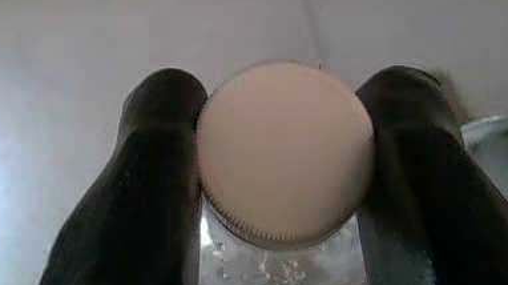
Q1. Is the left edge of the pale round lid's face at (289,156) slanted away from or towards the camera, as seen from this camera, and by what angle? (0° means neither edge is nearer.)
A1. Towards by 4°

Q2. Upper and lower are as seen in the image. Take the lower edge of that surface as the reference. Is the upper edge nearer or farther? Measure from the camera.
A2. Farther

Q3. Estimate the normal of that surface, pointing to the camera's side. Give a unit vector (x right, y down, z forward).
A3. (0.01, -0.23, -0.97)

